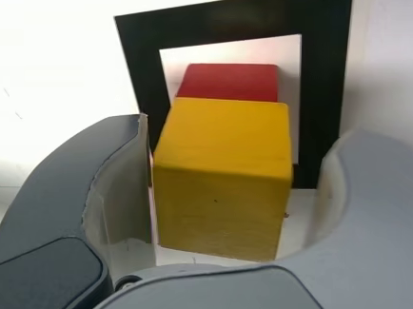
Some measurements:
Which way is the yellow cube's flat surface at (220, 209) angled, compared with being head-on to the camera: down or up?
Down.
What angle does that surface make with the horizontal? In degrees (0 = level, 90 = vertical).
5°.
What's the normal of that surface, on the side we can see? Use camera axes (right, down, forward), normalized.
[-0.12, 0.56, -0.82]
